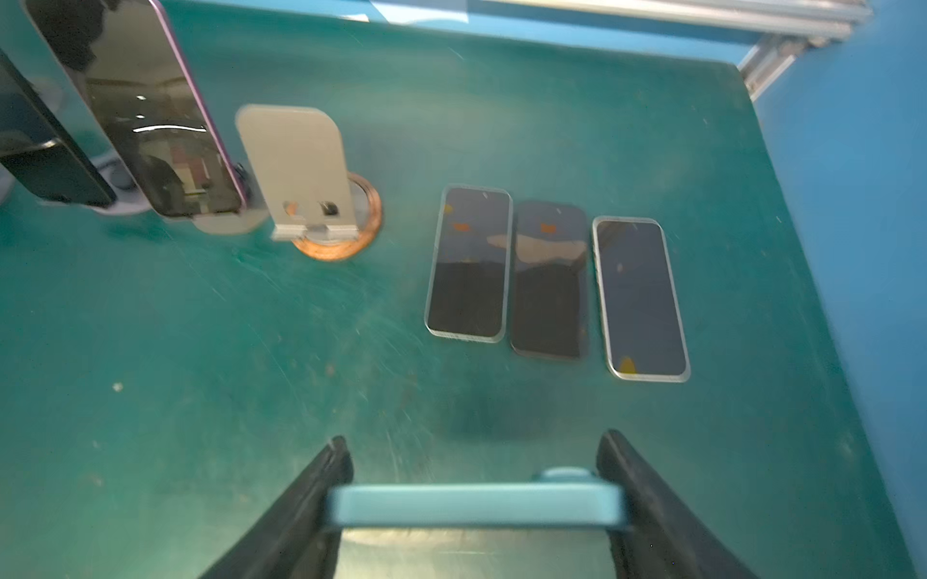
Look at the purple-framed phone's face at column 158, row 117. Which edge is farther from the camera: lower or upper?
The lower edge
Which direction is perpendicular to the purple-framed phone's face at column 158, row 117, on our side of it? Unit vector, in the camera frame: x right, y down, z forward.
x=0.16, y=0.67, z=-0.72
